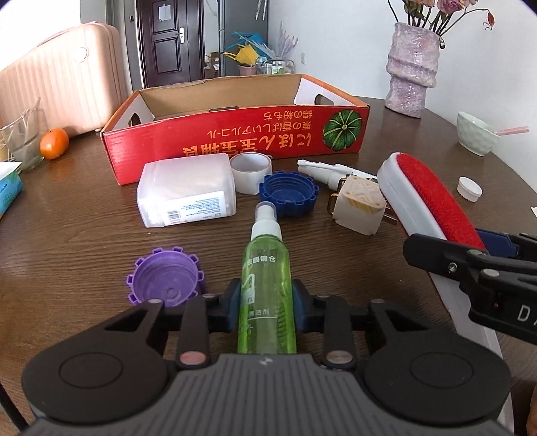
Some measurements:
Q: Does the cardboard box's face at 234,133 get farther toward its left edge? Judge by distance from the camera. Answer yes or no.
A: No.
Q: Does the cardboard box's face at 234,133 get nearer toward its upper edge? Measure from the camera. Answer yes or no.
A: Yes.
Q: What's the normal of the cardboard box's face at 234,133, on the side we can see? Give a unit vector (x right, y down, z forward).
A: [0.28, 0.68, -0.68]
